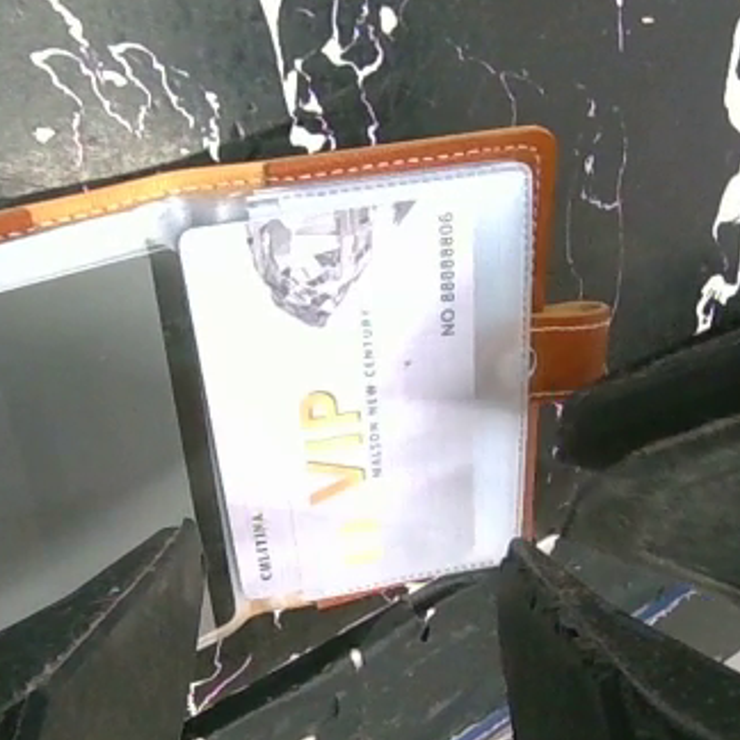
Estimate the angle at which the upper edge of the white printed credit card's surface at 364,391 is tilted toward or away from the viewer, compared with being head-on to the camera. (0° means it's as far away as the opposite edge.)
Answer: Toward by 24°
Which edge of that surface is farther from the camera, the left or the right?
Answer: Right
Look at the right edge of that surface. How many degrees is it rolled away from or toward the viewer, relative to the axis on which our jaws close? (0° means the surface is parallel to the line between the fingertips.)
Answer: Away by 8°
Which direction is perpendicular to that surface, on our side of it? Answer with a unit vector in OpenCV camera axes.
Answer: x=0.15, y=0.38, z=-0.91
